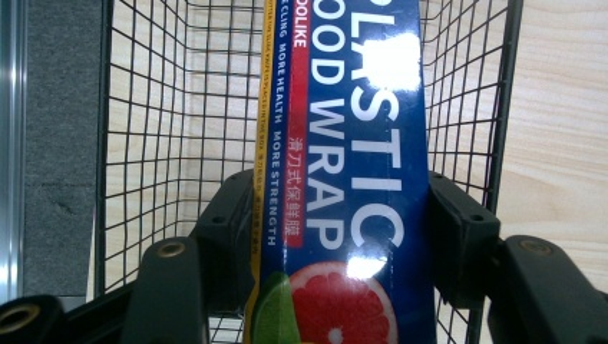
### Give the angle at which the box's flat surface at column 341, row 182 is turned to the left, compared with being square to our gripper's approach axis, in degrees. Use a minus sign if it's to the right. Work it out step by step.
Normal (right, down, forward): [0.07, -0.16, -0.98]
Fingers: [0.00, -0.30, 0.95]
Result: -5

